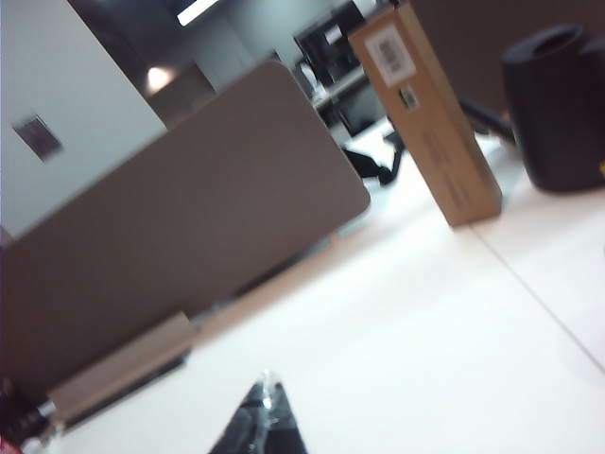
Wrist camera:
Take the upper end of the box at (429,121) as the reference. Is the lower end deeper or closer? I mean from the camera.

Deeper.

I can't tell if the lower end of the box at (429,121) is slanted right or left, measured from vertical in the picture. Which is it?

Right.

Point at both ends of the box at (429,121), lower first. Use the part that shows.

(483,220) and (373,18)

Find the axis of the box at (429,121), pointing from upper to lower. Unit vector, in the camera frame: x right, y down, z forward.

x=0.55, y=0.77, z=0.32

